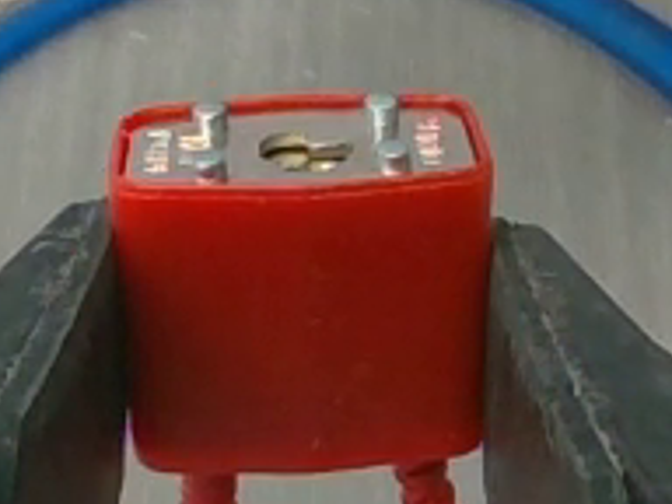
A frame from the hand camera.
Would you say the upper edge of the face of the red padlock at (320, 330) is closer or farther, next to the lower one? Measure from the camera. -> Closer
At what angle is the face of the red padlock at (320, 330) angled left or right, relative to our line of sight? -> 4 deg right
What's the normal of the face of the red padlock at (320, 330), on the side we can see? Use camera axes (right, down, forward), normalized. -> (0.06, 0.43, -0.90)
